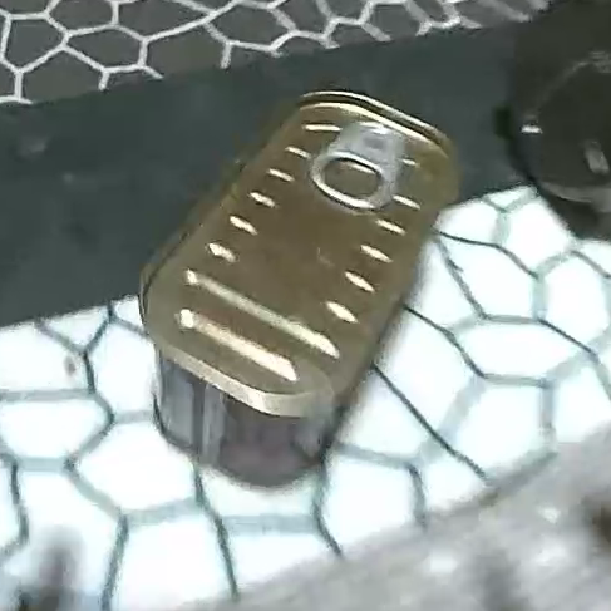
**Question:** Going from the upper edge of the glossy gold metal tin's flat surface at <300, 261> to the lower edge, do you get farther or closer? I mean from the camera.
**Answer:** closer

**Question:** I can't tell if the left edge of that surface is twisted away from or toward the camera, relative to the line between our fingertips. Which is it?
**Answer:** toward the camera

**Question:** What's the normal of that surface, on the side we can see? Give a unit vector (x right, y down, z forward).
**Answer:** x=0.18, y=-0.52, z=-0.83

